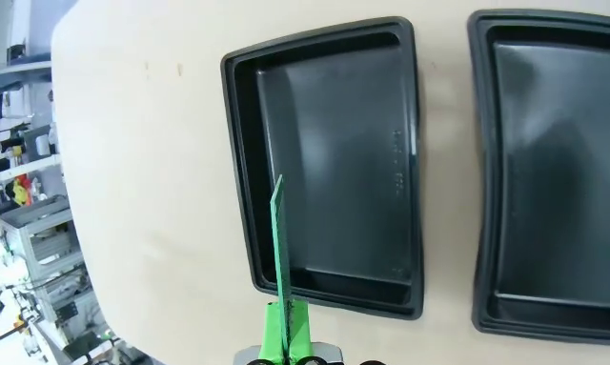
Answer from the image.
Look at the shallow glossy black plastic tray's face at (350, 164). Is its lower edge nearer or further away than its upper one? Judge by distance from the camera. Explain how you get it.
Normal (right, down, forward): x=-0.50, y=0.20, z=-0.84
Result: further away

